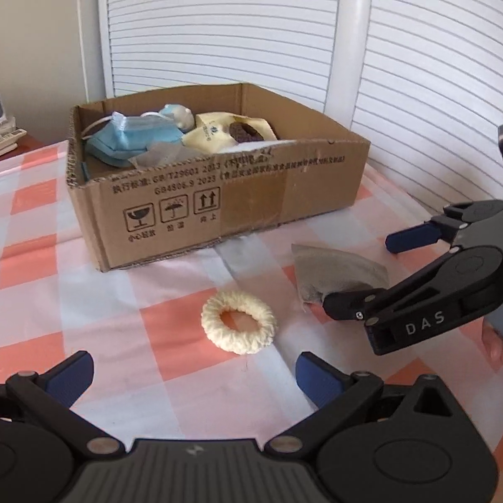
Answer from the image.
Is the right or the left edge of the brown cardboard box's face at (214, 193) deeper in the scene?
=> Right
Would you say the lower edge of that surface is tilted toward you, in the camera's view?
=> Nope
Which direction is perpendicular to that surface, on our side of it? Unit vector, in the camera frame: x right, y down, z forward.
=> [0.48, 0.64, -0.61]
